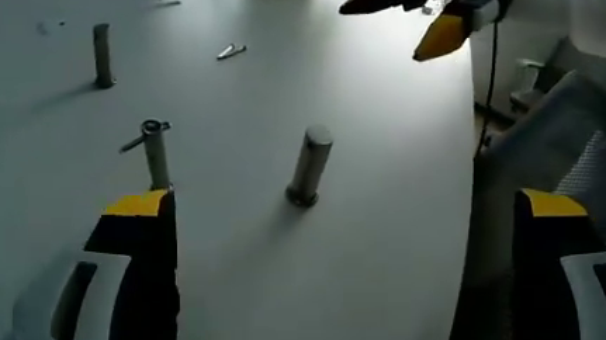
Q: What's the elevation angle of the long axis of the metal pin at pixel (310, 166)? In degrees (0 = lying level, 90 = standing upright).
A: 90°
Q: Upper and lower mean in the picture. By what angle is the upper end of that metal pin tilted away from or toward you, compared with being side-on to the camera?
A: Toward me by 45°
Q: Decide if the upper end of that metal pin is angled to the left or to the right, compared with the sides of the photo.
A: To the right
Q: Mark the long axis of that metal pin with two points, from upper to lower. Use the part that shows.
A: (322, 126) and (298, 205)
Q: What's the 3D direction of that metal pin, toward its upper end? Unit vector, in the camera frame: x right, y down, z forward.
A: x=0.20, y=-0.68, z=-0.71
